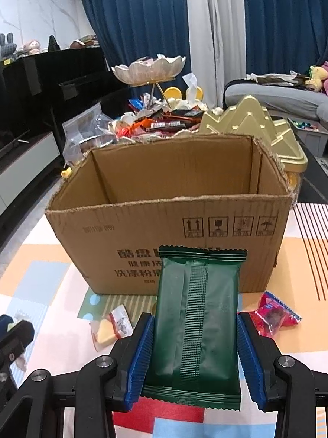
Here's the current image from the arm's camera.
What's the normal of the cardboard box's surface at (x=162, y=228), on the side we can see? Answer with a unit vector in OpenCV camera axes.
x=-0.11, y=0.66, z=-0.74
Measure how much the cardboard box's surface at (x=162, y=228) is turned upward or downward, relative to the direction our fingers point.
36° down
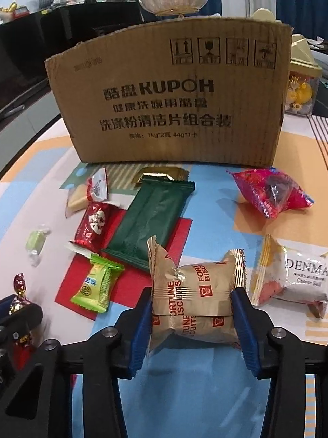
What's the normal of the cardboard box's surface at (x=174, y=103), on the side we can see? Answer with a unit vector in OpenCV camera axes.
x=-0.23, y=0.81, z=-0.53
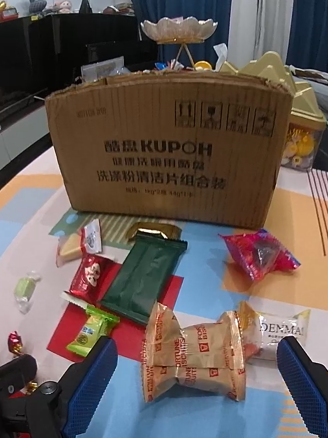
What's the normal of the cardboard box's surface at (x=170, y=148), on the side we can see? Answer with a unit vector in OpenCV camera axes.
x=-0.24, y=0.66, z=-0.72
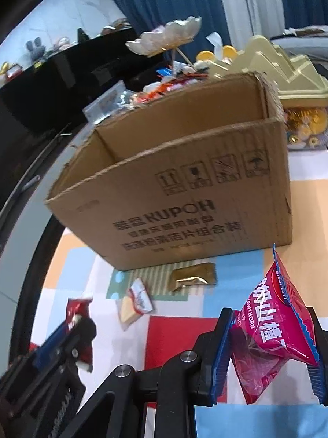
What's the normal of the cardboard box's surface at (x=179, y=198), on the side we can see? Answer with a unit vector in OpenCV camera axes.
x=-0.15, y=0.78, z=-0.60
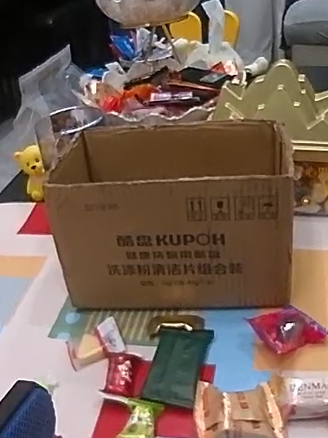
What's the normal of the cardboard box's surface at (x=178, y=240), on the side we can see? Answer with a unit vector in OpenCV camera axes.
x=-0.13, y=0.55, z=-0.83
